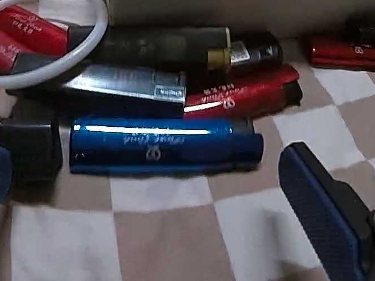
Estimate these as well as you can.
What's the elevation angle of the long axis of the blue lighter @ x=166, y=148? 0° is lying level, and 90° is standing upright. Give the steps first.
Ends: right x=263, y=143; left x=69, y=147
Axis, left to right (right, down, forward): x=0.98, y=-0.02, z=0.19
Up: x=0.15, y=-0.53, z=-0.83
Result: 0 degrees
